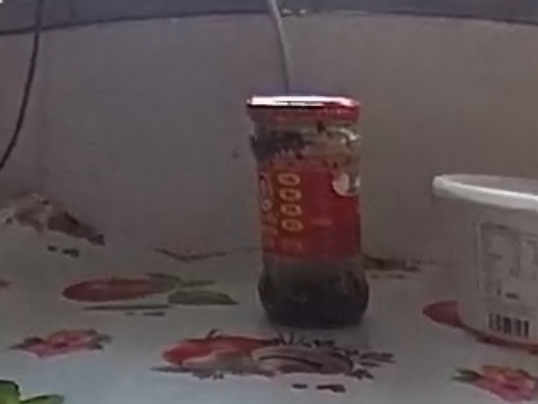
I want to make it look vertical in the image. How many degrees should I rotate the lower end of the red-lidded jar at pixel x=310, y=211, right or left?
turn it 4 degrees left
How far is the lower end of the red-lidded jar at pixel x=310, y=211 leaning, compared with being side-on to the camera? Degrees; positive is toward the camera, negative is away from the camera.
-10
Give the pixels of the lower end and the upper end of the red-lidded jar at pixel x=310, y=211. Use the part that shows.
x=317, y=327 and x=301, y=96
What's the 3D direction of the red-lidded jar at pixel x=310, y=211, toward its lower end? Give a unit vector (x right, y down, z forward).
(0.05, 0.99, 0.16)
